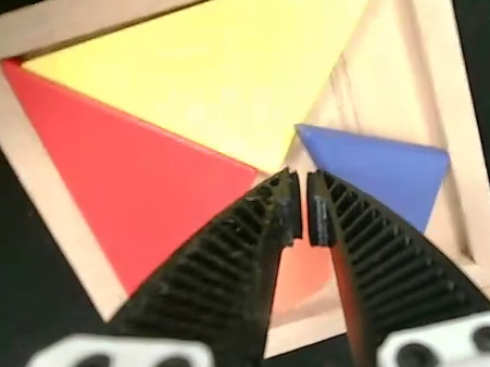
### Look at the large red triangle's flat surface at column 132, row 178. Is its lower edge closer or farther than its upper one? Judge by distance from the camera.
Farther.

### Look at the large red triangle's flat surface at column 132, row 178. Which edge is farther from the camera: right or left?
Left.

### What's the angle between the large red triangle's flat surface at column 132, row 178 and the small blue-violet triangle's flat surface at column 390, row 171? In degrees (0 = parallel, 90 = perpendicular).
2°.

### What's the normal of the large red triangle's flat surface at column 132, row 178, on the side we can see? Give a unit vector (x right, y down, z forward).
x=-0.07, y=0.43, z=-0.90

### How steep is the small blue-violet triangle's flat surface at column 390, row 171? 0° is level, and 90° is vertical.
1°.

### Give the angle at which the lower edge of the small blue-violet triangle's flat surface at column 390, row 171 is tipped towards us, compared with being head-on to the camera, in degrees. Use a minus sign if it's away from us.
-26

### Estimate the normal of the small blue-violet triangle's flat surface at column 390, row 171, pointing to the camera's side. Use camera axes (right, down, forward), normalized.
x=-0.05, y=0.45, z=-0.89

